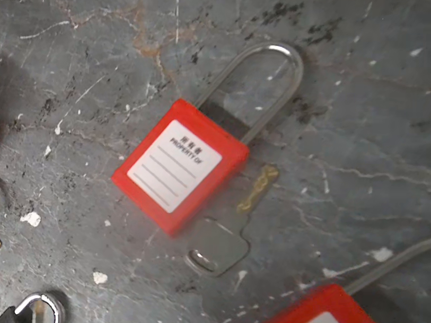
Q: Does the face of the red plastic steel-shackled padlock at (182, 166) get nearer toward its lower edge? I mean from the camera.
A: yes
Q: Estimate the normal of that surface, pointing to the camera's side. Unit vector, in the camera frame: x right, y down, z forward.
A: x=0.00, y=-0.29, z=-0.96
